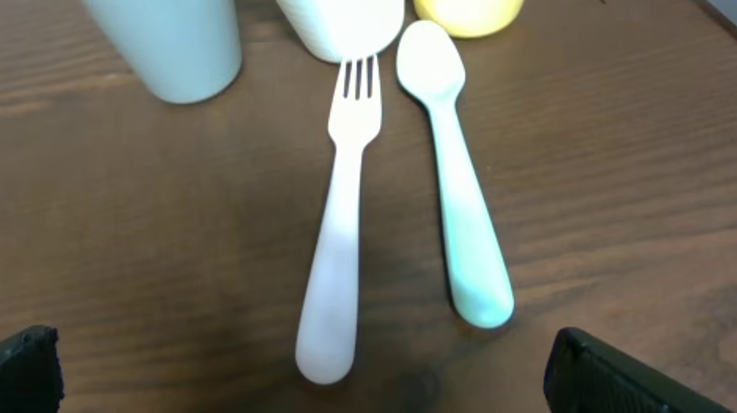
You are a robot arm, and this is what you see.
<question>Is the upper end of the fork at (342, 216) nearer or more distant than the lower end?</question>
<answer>More distant.</answer>
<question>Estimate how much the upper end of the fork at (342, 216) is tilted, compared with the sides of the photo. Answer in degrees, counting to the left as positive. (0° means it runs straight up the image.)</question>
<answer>-7</answer>
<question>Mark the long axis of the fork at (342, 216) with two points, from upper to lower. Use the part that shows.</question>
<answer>(362, 54) and (320, 384)</answer>
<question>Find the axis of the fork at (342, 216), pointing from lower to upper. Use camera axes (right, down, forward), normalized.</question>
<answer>[0.08, -0.83, 0.55]</answer>
